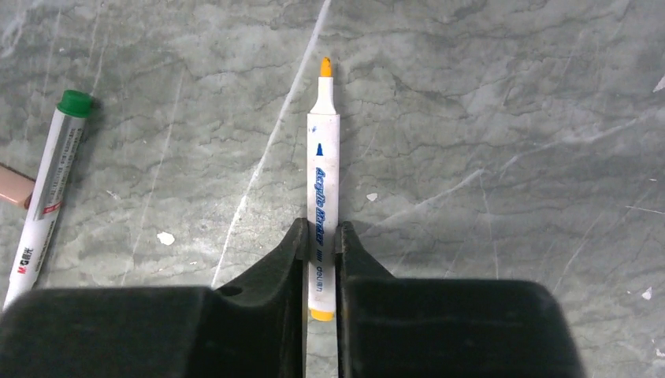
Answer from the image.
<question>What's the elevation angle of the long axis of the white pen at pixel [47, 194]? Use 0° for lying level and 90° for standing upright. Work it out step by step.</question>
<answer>Ends: lower [15, 308]; upper [75, 90]
Axis, upper to lower (right, down, forward): x=-0.48, y=0.82, z=0.32
Up: x=-0.08, y=0.31, z=-0.95
Result: 1°</answer>
